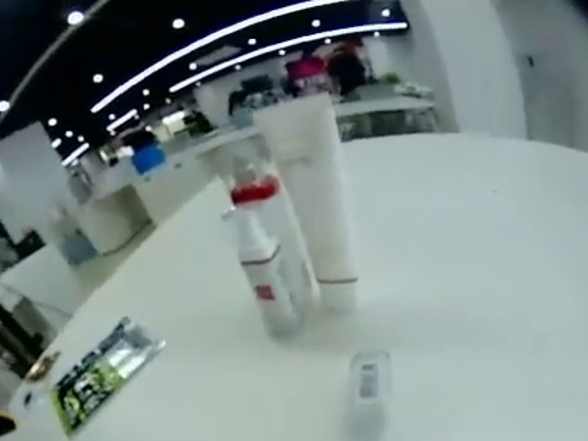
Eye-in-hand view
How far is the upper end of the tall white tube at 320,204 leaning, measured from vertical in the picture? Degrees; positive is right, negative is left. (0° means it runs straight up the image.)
-14
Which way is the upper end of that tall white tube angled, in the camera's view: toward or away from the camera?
Toward the camera.
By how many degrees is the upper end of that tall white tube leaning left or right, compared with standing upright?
1° right.
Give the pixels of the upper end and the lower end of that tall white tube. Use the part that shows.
288,100 and 342,310
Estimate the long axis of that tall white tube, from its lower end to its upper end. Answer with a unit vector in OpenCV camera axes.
(-0.25, -0.90, -0.35)
